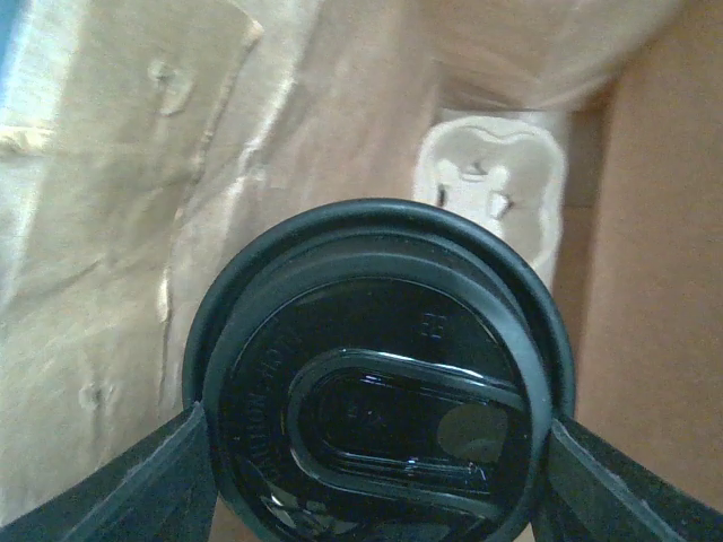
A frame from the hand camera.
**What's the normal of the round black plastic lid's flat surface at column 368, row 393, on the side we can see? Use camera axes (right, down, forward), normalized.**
[-0.03, 0.14, -0.99]

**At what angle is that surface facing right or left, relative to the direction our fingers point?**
1 degree left

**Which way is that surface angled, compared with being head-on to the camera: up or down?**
Down

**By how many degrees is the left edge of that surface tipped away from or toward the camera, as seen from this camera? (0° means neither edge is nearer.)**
1 degree away

